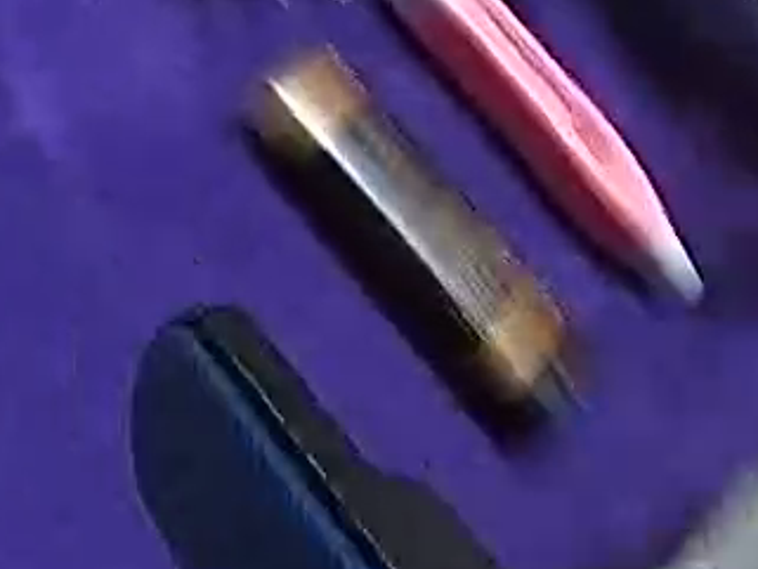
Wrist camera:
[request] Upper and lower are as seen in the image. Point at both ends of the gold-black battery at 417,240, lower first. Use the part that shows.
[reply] 555,412 and 272,72
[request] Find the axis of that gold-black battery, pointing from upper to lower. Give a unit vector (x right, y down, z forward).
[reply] x=0.66, y=0.74, z=0.12
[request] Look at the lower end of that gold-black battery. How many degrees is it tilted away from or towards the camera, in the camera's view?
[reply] away from the camera by 7 degrees
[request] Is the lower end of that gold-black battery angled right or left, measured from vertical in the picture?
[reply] right
